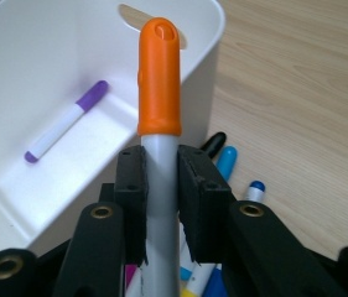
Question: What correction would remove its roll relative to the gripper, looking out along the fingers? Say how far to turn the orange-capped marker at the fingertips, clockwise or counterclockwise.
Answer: Turn it 2 degrees CCW

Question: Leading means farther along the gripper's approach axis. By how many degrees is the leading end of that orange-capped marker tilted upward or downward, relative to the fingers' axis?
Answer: 68 degrees up

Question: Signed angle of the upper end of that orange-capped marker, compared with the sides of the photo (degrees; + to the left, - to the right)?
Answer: -1

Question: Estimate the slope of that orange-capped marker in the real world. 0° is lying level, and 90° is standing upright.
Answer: 22 degrees

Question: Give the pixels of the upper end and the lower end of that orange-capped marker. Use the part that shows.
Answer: x=161, y=17 and x=158, y=135

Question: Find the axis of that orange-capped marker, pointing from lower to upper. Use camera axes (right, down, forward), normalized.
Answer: (0.02, -1.00, 0.07)

